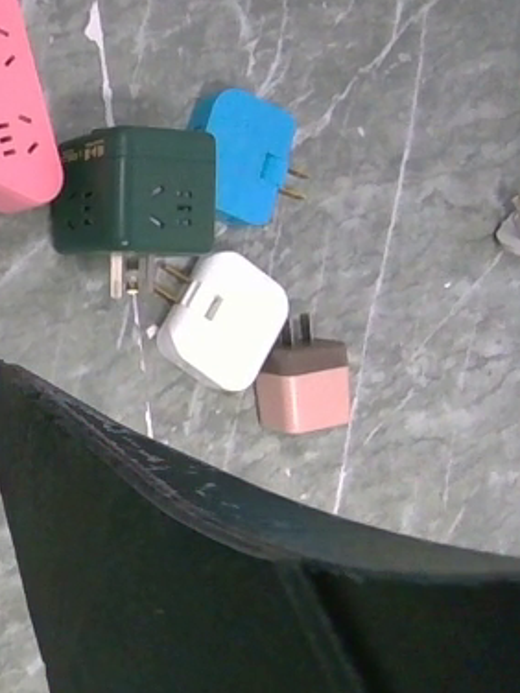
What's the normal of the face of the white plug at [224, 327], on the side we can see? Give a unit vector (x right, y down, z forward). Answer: x=0.66, y=0.05, z=-0.75
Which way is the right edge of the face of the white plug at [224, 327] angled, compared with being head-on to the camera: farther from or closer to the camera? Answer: Farther.
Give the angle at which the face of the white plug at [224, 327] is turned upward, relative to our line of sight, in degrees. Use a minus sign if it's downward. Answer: -2
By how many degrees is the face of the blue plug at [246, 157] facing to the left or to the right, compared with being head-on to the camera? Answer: Right by 44°.
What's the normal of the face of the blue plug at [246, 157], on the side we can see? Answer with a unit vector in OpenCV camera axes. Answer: x=0.70, y=0.07, z=-0.71
